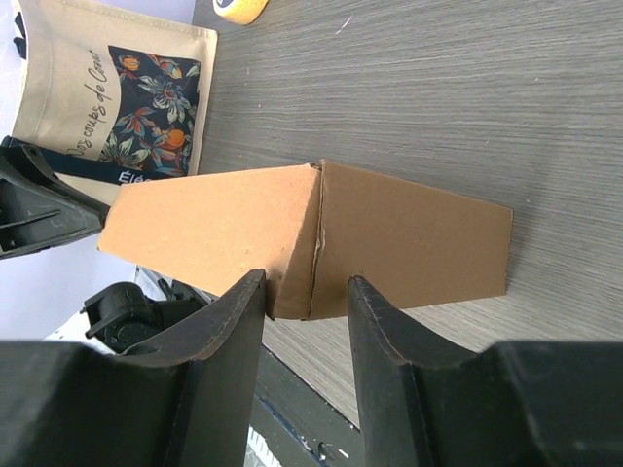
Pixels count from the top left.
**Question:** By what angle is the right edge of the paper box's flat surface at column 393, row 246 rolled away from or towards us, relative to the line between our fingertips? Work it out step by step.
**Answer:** Normal (right, down, forward): (0.65, 0.06, -0.76)
Line between the fingertips: (1.00, 0.01, 0.00)
Result: away by 41°

